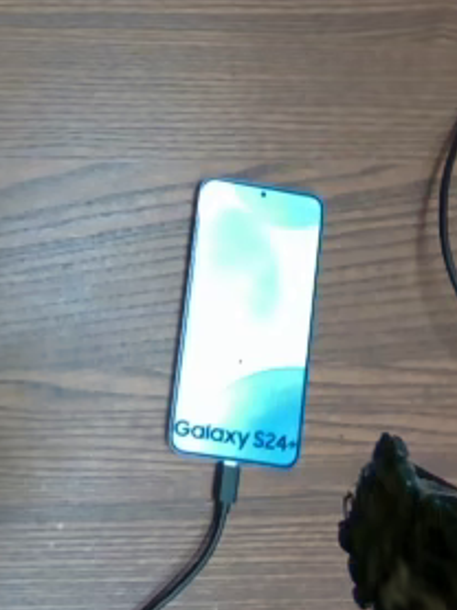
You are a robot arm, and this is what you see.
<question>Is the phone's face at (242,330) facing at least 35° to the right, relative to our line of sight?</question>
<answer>Nope.</answer>
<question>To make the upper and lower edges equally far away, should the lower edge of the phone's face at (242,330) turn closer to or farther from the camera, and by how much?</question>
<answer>Turn it farther from the camera by 1°.</answer>
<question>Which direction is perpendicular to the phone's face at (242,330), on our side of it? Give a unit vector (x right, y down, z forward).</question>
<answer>(0.34, -0.04, -0.94)</answer>
